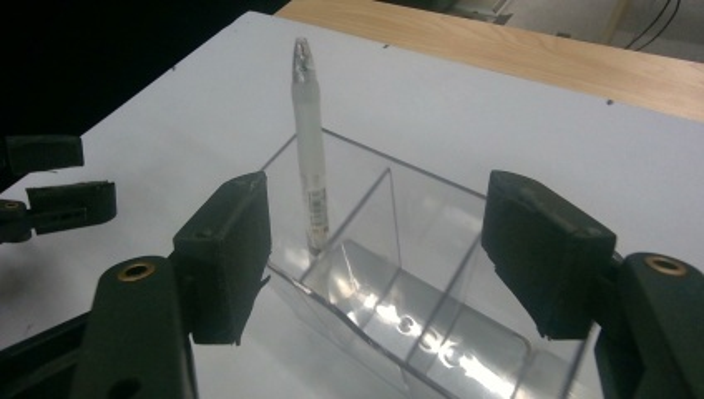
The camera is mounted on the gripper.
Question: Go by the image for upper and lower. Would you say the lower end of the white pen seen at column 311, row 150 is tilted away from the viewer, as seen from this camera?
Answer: yes

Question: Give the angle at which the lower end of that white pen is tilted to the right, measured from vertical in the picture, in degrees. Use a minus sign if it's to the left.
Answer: 4

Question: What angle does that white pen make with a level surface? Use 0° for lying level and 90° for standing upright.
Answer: 60 degrees

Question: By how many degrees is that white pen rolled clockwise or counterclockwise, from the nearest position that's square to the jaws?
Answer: CCW by 2 degrees

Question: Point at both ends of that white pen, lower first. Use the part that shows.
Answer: column 319, row 255 and column 302, row 38

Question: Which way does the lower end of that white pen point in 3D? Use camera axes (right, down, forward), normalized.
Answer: [0.03, 0.91, 0.42]

